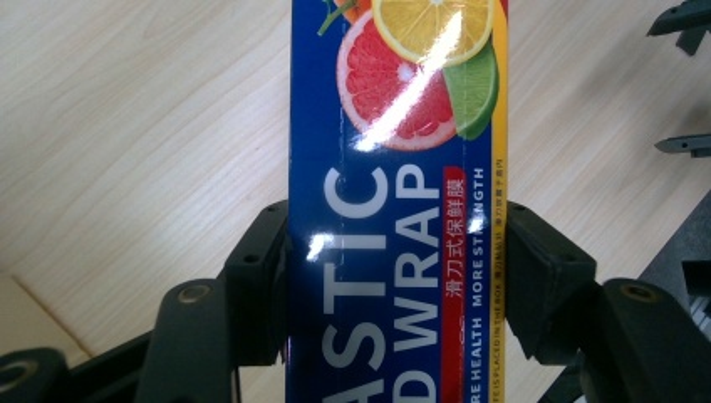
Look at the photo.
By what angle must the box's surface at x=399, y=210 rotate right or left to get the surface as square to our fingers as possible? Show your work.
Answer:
Normal (right, down, forward): [0.04, -0.02, -1.00]
Fingers: [0.00, -0.30, 0.95]
Result: Turn it left by 2 deg
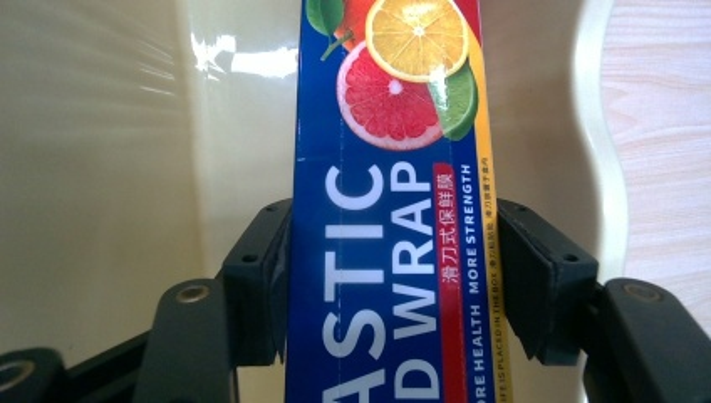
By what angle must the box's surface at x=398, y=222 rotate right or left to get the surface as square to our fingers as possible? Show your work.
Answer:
Normal (right, down, forward): [-0.01, -0.19, -0.98]
Fingers: [0.00, -0.30, 0.95]
Result: 0 deg
